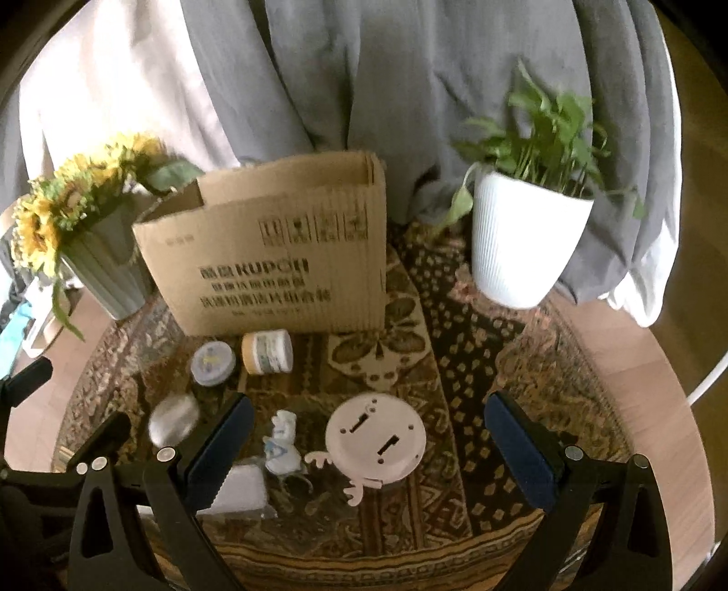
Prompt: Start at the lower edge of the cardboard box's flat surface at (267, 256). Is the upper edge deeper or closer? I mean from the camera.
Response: Closer.

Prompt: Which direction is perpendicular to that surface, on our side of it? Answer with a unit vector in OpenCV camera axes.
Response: x=0.03, y=0.66, z=-0.75

